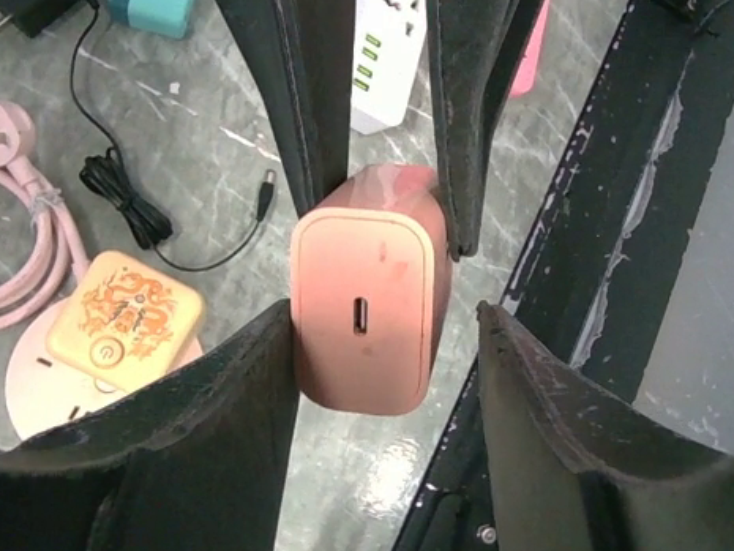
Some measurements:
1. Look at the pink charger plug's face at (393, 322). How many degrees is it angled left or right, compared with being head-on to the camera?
10 degrees left.
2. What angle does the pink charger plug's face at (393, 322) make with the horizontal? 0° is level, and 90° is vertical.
36 degrees.
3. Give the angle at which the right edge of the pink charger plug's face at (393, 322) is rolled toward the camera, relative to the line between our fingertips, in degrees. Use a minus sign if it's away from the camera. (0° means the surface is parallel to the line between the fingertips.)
7
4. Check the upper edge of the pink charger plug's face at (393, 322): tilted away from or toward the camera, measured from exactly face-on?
Toward.
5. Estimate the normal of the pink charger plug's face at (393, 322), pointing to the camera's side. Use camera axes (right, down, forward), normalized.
x=-0.20, y=0.34, z=-0.92
